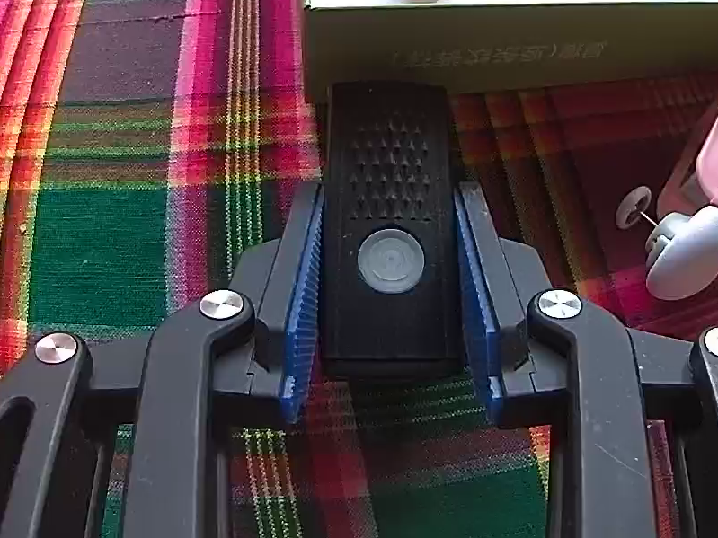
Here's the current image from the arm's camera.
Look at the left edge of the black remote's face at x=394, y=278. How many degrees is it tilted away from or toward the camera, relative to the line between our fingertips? away from the camera by 1°
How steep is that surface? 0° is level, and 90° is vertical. 7°
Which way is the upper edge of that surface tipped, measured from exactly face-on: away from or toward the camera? away from the camera
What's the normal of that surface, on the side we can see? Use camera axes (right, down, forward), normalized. (-0.04, -0.23, -0.97)
